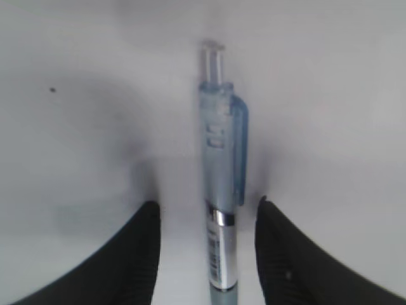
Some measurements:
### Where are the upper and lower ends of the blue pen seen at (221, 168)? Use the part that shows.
(220, 41) and (223, 304)

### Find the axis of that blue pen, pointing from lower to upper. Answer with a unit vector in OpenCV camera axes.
[-0.04, -0.90, -0.42]

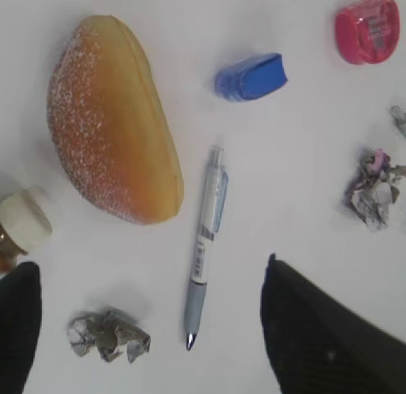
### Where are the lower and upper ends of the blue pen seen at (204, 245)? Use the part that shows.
(186, 349) and (222, 147)

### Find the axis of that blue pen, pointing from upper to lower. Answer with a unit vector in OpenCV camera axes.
[-0.17, 0.96, 0.21]

